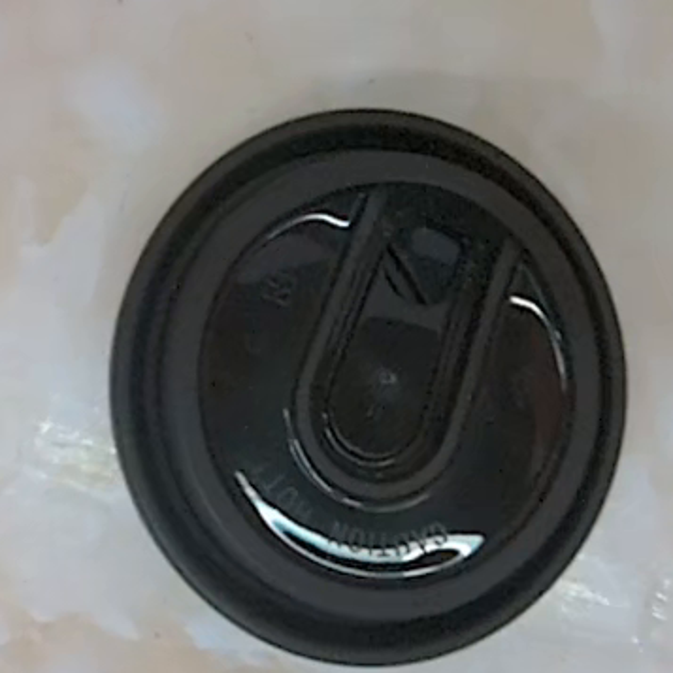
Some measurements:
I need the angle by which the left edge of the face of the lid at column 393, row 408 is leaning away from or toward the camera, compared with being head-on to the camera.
toward the camera by 9 degrees
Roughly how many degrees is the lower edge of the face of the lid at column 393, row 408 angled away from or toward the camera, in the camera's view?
away from the camera by 3 degrees
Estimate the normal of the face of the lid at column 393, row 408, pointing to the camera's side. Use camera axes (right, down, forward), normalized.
[0.11, 0.00, -0.99]
